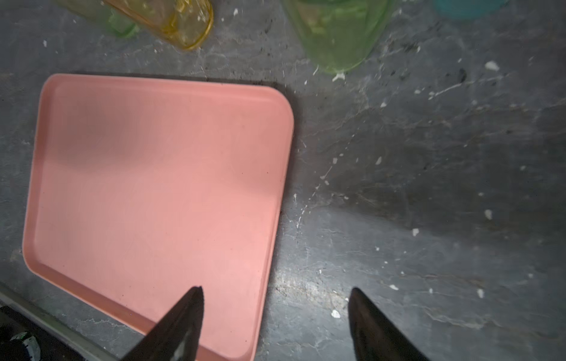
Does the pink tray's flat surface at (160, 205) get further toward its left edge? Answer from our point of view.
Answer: yes
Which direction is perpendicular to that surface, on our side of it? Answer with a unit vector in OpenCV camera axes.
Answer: [-0.27, -0.01, -0.96]
